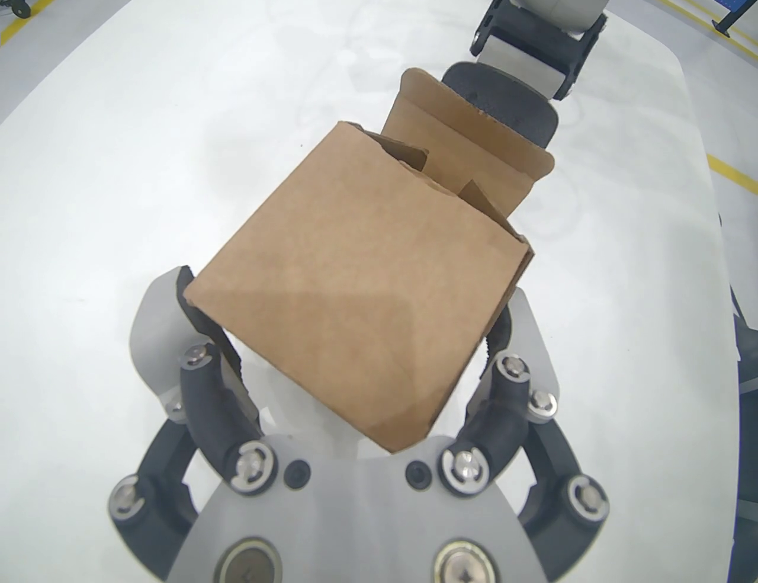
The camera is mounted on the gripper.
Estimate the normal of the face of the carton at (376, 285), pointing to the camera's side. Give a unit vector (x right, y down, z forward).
[0.20, -0.22, -0.95]
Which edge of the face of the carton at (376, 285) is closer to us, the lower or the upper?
The lower edge
